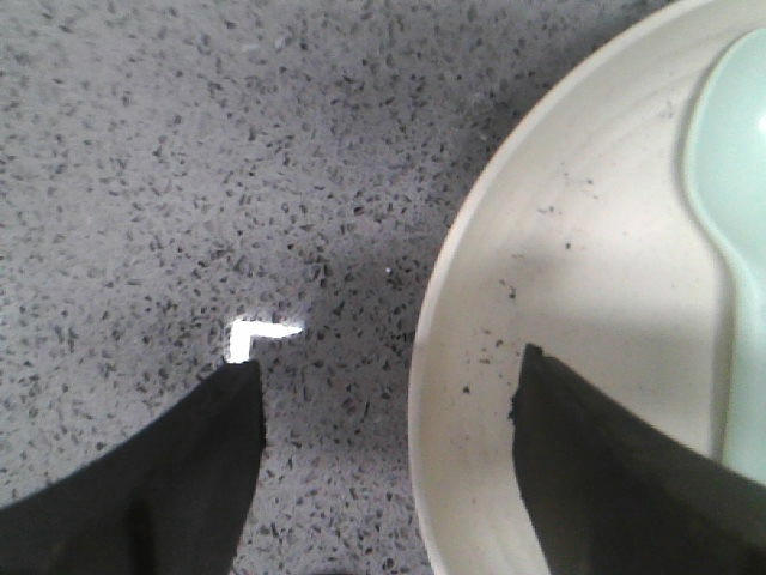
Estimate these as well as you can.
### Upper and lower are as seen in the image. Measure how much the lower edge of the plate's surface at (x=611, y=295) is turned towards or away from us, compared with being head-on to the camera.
5 degrees away

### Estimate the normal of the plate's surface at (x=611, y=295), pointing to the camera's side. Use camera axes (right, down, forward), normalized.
(-0.06, 0.08, -1.00)

